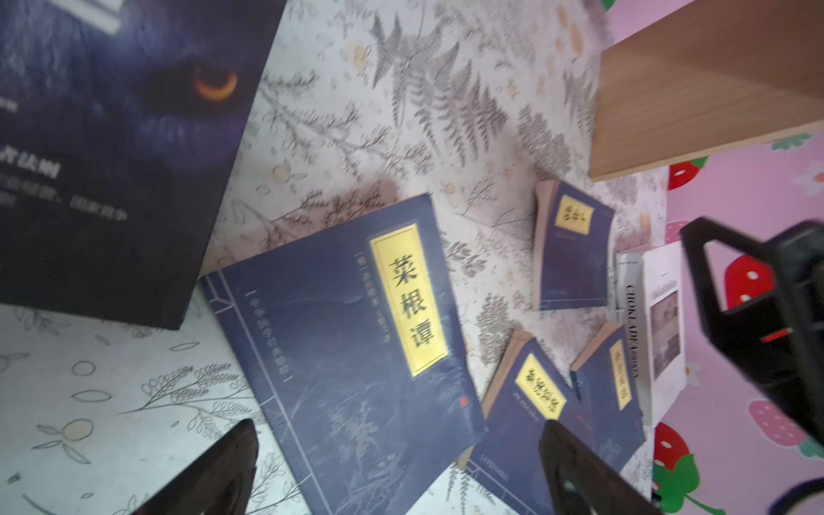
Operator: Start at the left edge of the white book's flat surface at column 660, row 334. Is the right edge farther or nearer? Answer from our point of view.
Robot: farther
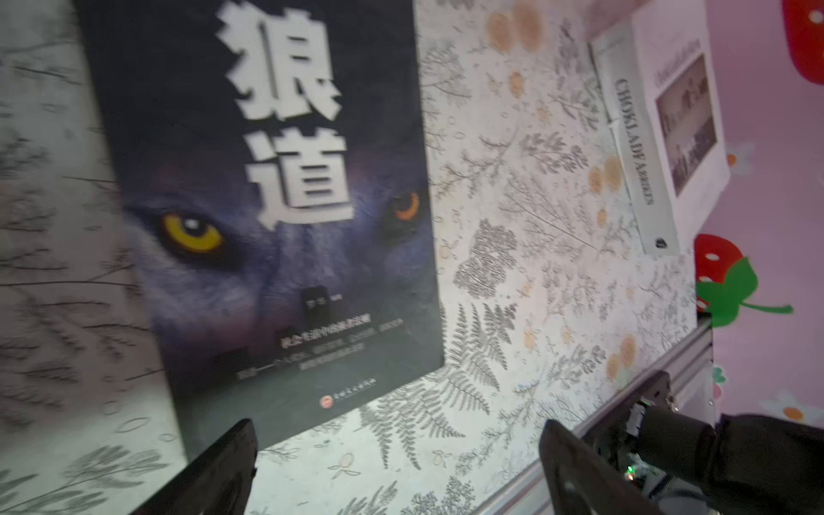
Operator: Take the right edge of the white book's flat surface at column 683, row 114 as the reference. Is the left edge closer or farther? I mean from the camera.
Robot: closer
